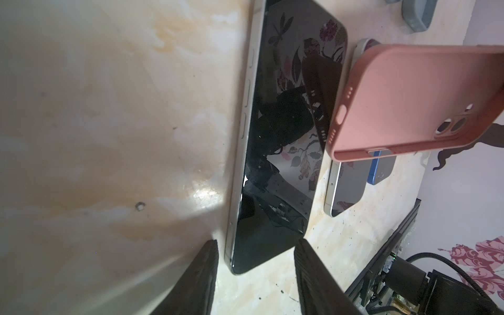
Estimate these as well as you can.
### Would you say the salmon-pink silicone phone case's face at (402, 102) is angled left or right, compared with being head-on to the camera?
Right

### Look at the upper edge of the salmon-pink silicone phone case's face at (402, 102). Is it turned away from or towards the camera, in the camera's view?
Towards

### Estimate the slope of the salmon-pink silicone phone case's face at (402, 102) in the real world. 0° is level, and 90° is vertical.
31°

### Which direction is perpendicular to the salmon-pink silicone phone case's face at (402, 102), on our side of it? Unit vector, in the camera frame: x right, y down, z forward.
x=0.23, y=0.66, z=-0.71

